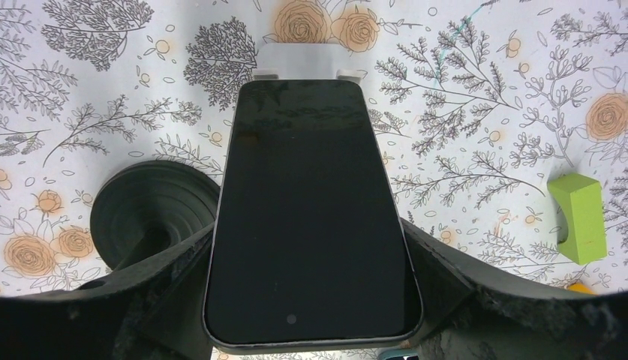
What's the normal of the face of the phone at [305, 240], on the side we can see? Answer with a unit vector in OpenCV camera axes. x=0.02, y=-0.66, z=-0.75
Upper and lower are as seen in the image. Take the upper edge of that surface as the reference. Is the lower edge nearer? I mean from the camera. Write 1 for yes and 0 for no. 1
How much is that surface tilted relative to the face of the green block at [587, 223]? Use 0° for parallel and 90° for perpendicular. 60 degrees
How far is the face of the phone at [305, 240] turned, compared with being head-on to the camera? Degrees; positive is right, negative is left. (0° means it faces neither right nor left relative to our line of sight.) 0
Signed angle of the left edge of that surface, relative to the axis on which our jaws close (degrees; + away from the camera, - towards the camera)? -2
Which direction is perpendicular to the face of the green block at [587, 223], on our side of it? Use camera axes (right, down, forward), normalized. x=0.03, y=0.31, z=-0.95
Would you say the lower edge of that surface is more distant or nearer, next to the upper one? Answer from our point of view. more distant
